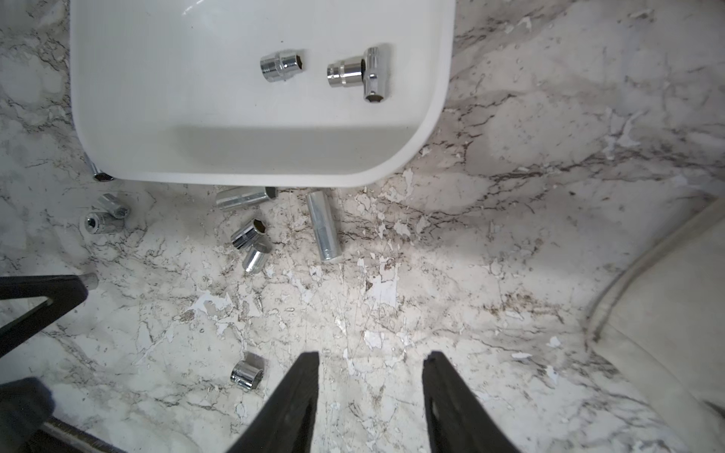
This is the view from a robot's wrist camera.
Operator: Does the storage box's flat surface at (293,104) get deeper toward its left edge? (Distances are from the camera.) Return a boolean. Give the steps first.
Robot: Normal (right, down, forward): (-0.25, 0.06, -0.97)
Result: true
